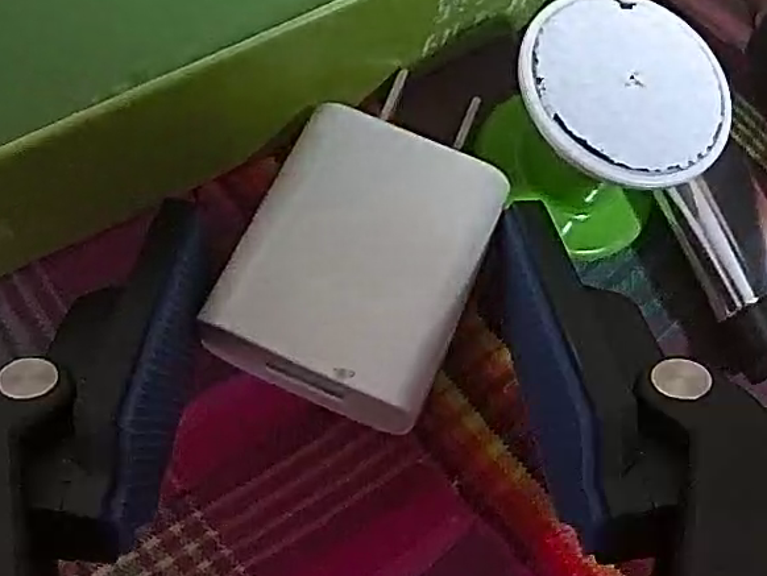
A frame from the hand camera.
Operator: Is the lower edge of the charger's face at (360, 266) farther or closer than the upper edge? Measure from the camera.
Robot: Closer.
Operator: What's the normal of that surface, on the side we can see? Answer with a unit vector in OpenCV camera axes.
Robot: [0.11, -0.30, -0.95]
